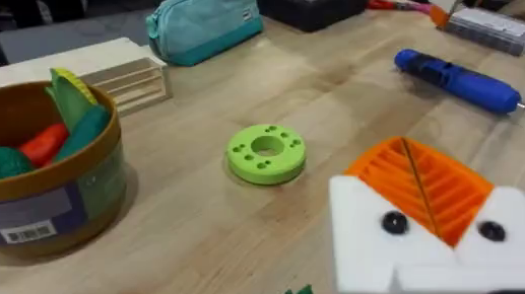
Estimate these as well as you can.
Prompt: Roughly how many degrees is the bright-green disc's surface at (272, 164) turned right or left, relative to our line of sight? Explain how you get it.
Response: Normal (right, down, forward): x=0.00, y=-0.77, z=-0.64
Result: 1° right.

